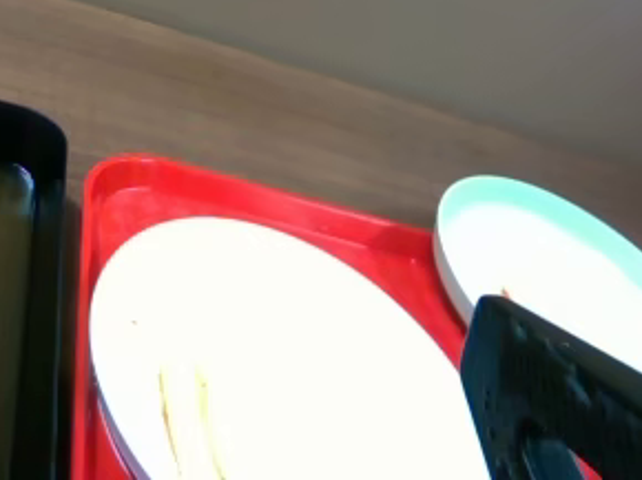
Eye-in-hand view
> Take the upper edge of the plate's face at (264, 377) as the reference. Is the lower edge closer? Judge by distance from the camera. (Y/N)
Y
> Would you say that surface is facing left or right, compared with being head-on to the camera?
Right.
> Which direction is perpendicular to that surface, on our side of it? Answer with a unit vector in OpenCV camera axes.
(0.45, -0.71, -0.54)
